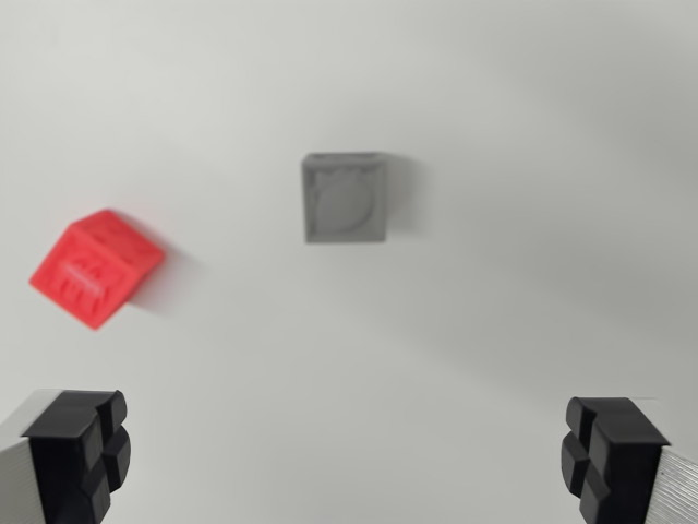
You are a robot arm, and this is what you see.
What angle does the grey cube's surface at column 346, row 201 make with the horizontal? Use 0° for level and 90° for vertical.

3°

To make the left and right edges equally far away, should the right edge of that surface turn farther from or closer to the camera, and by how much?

turn it farther from the camera by 1°

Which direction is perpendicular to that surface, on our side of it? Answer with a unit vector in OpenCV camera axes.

(-0.01, 0.23, -0.97)

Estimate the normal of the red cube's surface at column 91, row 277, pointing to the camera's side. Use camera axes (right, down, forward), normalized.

(-0.02, 0.27, -0.96)

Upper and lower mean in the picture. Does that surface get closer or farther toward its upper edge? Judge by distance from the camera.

closer

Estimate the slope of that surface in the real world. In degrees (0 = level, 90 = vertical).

0°

